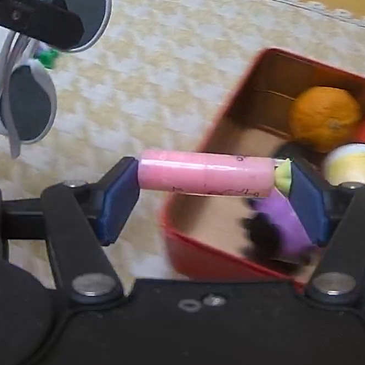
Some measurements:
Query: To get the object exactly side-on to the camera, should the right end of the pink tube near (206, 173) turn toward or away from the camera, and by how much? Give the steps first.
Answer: Ends: right (274, 178); left (138, 167)
Axis, left to right (right, down, forward): x=0.99, y=0.08, z=-0.07
Result: turn it away from the camera by 1°
